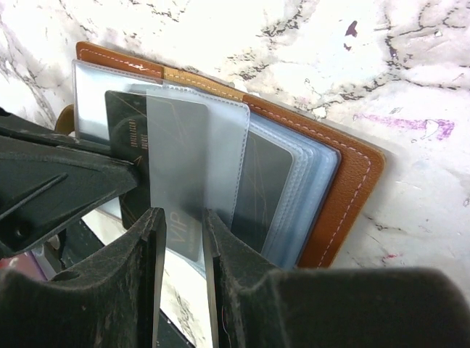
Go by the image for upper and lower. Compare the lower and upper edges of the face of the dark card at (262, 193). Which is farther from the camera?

Lower.

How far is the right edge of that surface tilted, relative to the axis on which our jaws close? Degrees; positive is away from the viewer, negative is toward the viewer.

-43

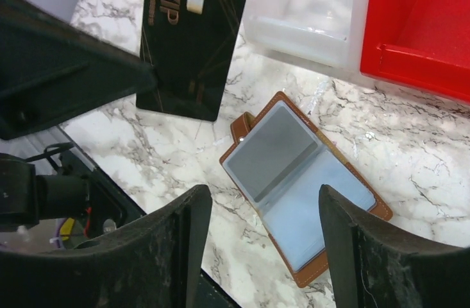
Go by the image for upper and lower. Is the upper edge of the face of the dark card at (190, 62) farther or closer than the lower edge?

Closer.

